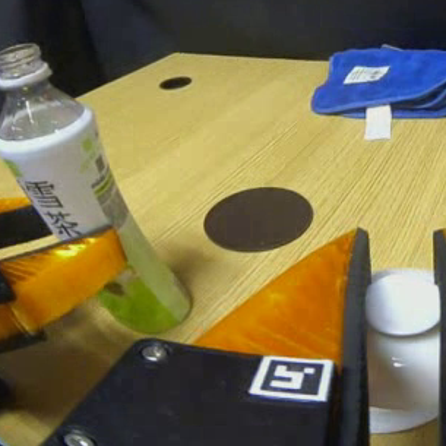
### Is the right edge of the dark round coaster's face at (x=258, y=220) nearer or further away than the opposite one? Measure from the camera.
nearer

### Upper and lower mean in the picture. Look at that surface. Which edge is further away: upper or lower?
the upper edge

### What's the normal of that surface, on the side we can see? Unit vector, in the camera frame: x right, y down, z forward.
x=-0.27, y=-0.75, z=-0.61

